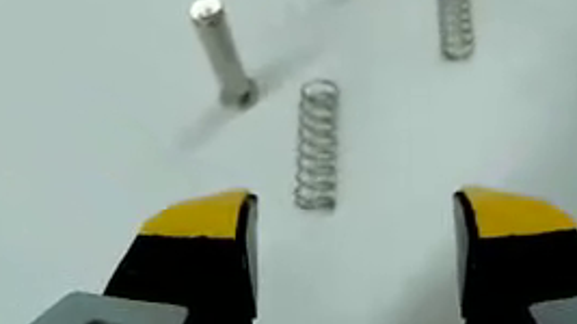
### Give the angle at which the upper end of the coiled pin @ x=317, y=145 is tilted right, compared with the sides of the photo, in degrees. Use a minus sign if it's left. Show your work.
Ends: upper x=320, y=80; lower x=315, y=209
Result: 2

